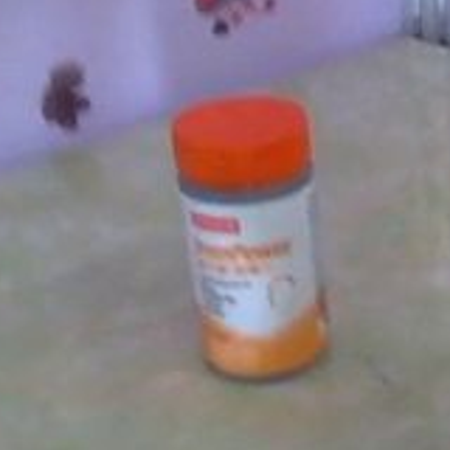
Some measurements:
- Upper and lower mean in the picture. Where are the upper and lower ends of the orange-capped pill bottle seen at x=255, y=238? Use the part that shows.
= x=238, y=98 and x=271, y=377
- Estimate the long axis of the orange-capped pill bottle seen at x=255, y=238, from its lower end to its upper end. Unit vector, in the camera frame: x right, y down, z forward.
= [-0.11, -0.90, -0.42]
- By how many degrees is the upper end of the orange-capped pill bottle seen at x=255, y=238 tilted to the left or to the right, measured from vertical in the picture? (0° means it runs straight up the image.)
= Left by 7 deg
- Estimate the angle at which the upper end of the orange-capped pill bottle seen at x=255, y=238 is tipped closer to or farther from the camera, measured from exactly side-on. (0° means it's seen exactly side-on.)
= Closer by 26 deg
